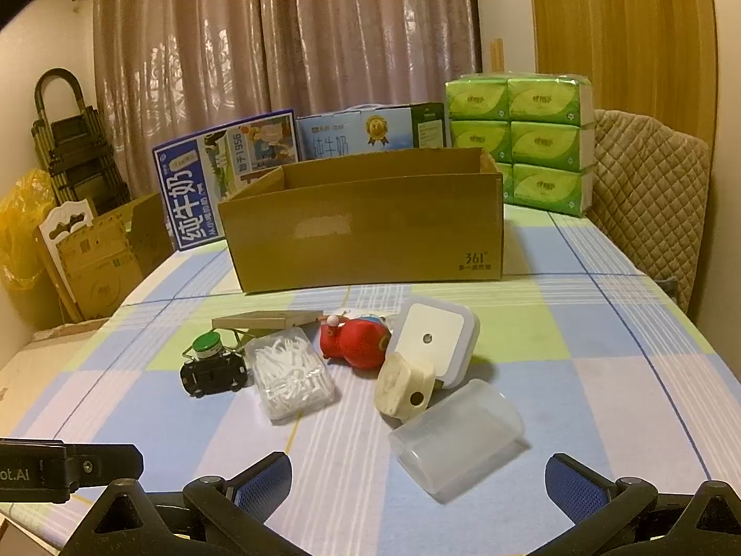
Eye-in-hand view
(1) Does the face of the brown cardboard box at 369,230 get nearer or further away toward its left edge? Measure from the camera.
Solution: Further away
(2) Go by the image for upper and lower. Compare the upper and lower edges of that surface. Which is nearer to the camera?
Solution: The upper edge
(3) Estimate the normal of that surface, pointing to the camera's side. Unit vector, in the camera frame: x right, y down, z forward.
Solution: (-0.16, 0.48, -0.86)
